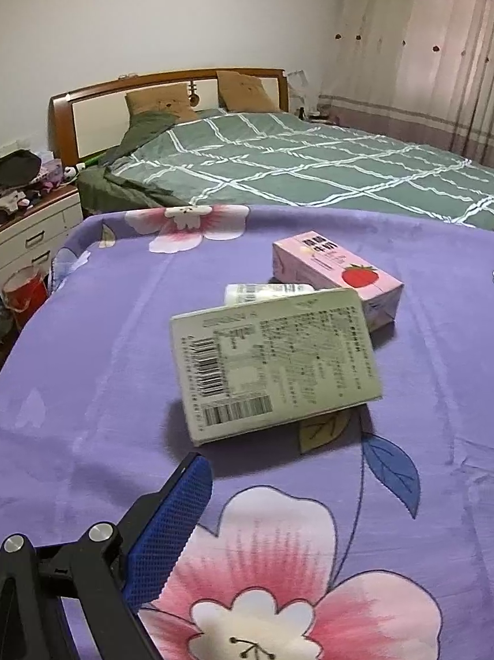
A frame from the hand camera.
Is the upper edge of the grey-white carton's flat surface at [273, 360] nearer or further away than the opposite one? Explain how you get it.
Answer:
Normal (right, down, forward): (0.07, -0.27, -0.96)
Result: further away
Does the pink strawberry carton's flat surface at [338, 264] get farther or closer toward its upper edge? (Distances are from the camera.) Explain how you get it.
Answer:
Normal (right, down, forward): (-0.11, -0.76, -0.64)
Result: farther
